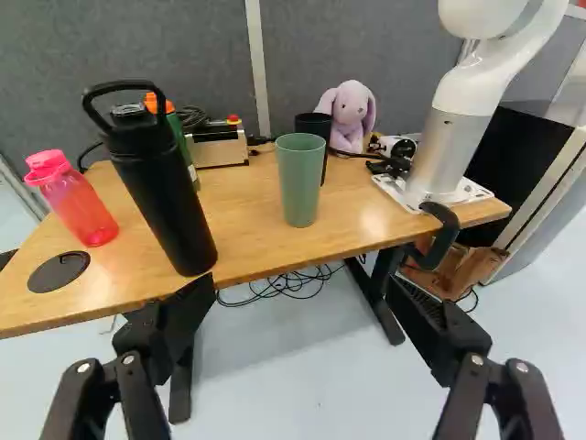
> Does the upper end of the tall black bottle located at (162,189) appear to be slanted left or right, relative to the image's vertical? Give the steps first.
Ends: upper (115,81); lower (200,273)
Result: left
